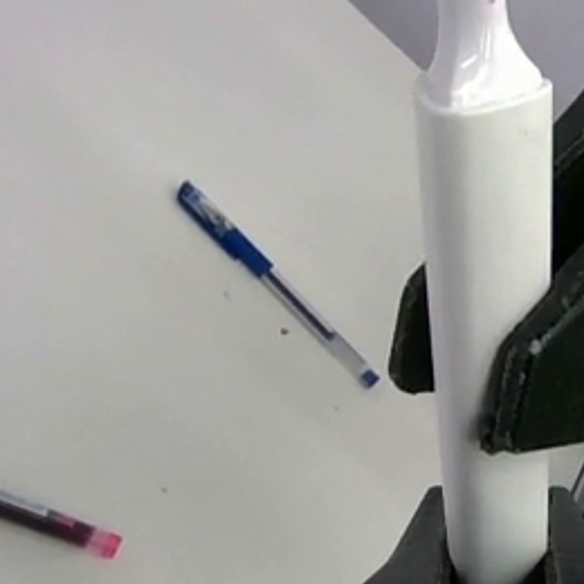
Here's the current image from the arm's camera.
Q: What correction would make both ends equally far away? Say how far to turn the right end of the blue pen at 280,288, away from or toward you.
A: turn it away from me by 6 degrees
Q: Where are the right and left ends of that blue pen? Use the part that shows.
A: 375,383 and 178,187
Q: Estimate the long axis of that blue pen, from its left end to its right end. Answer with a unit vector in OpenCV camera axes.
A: [0.70, 0.71, -0.09]
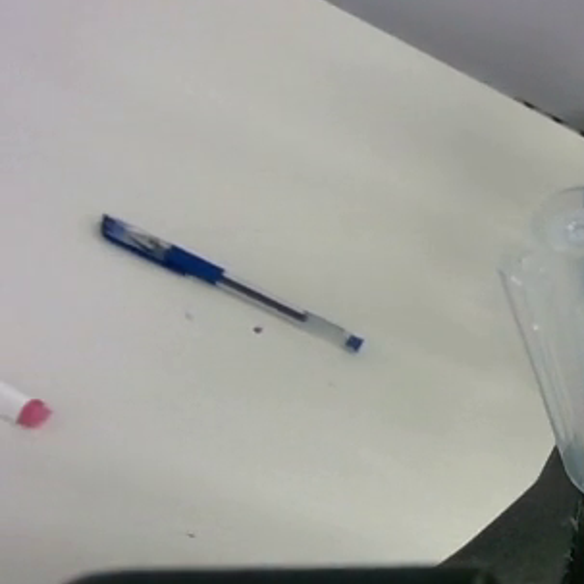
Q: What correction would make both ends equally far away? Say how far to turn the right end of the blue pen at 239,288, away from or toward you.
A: turn it away from me by 6 degrees
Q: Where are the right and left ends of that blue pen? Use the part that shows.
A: 361,345 and 99,223
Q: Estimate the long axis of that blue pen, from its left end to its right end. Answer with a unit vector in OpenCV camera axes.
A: [0.89, 0.45, -0.04]
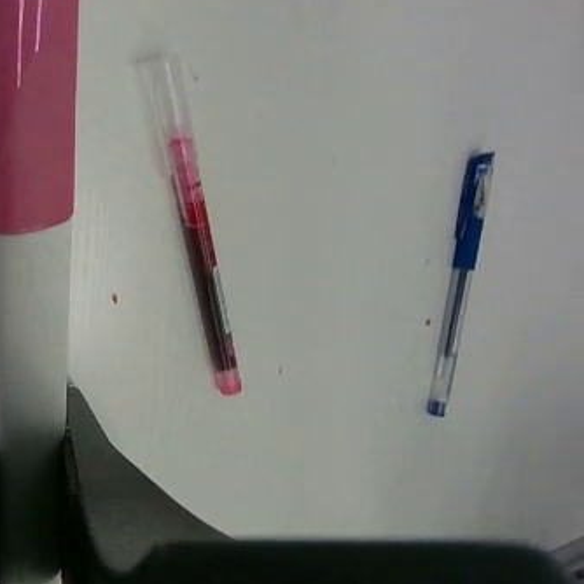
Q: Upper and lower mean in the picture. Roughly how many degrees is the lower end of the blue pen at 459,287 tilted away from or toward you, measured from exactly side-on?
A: away from me by 5 degrees
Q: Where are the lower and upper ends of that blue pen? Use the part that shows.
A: 436,415 and 482,152
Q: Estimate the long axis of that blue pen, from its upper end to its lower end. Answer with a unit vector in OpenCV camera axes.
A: [-0.12, 0.99, 0.12]
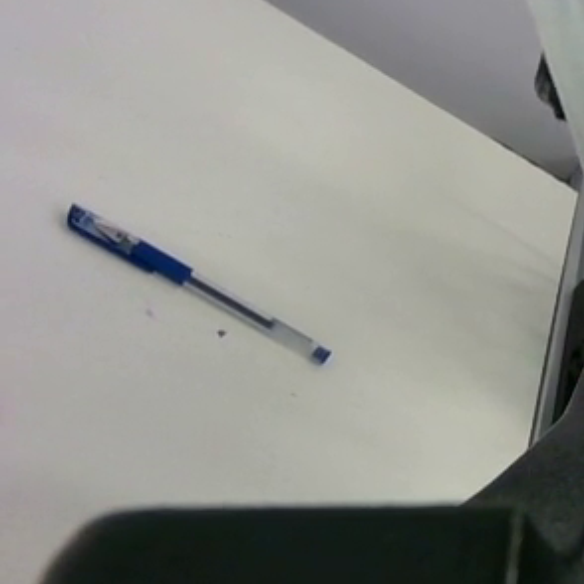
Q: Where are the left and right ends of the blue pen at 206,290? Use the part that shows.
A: 66,212 and 328,358
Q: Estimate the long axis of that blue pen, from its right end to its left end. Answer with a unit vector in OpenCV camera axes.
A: [-0.85, -0.53, 0.00]
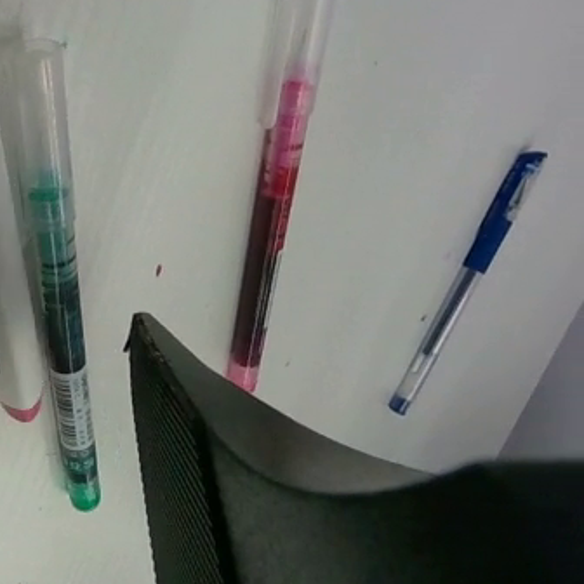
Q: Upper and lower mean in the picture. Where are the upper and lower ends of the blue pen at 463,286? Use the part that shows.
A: 535,149 and 396,413
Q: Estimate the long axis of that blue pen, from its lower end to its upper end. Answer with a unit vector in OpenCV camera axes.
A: [0.39, -0.89, -0.22]
